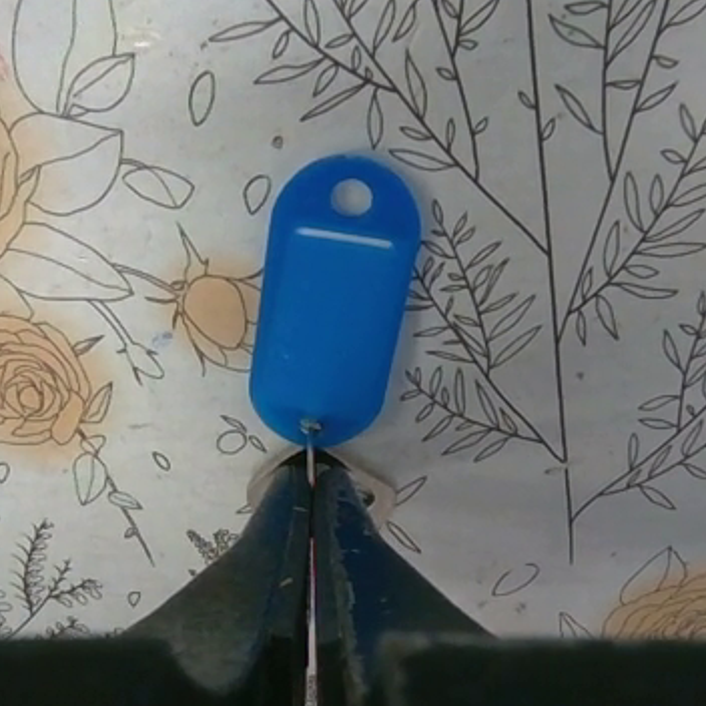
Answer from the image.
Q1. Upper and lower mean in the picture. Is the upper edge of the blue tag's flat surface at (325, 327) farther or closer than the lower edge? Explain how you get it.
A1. Normal (right, down, forward): x=0.00, y=0.50, z=-0.87
Result: Closer

